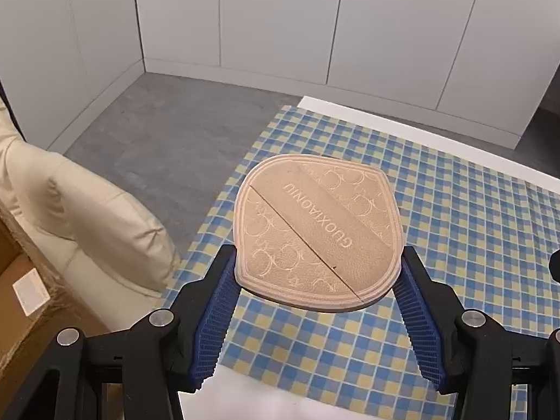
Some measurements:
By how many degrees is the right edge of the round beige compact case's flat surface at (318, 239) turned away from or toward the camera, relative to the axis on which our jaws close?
Toward by 2 degrees.
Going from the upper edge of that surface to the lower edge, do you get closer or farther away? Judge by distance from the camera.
Closer.
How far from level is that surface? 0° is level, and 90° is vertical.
12 degrees.
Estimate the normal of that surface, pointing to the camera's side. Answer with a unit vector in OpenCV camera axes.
(-0.11, -0.48, -0.87)
